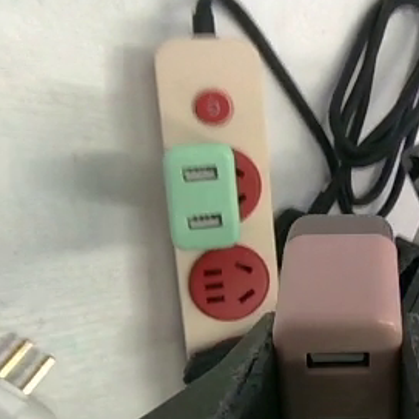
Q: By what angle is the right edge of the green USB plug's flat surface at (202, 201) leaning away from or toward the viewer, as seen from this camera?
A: 3 degrees away from the viewer
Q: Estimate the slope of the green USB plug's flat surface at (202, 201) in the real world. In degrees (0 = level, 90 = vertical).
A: 33 degrees
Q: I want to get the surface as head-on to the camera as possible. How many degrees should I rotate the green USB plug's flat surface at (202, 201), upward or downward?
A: turn it 7 degrees upward
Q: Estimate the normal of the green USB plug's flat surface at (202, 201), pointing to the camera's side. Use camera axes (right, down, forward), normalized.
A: [0.06, 0.14, -0.99]
